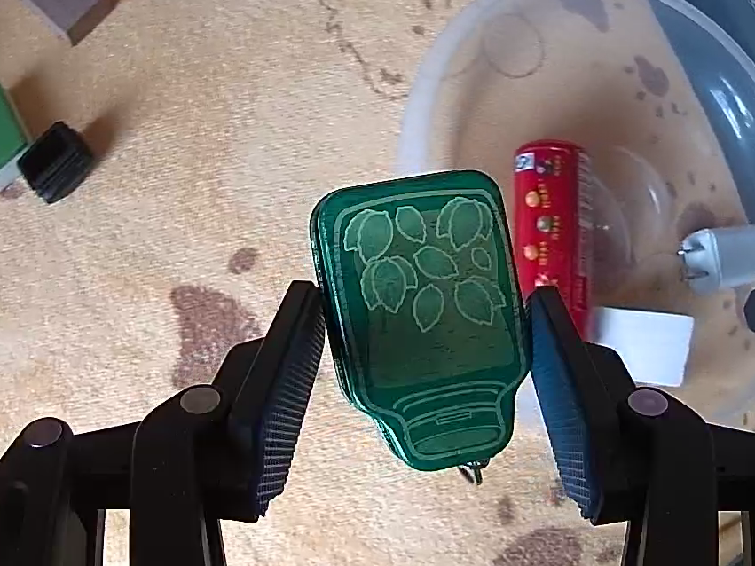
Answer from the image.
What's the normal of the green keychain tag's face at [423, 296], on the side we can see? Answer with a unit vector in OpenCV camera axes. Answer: [0.06, 0.06, -1.00]
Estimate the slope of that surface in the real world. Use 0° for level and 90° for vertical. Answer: 11°.
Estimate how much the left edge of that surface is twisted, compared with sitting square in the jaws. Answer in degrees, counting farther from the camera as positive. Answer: -7
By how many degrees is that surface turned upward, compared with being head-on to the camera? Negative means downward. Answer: -5
